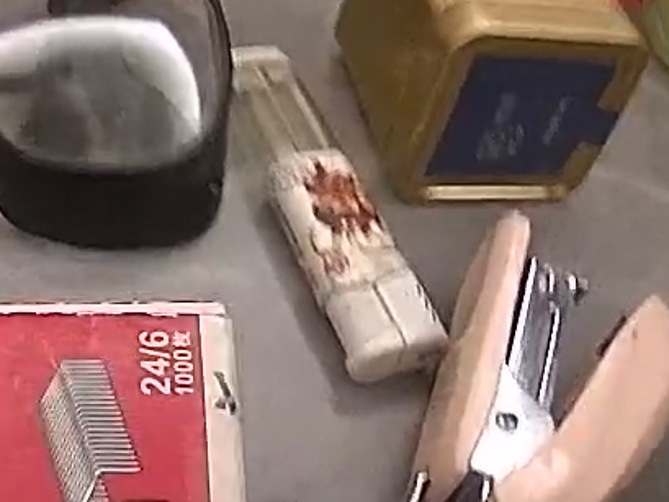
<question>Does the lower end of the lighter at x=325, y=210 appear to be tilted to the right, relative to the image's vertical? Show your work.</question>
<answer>Ends: lower x=409, y=375; upper x=237, y=48
Result: Yes.</answer>
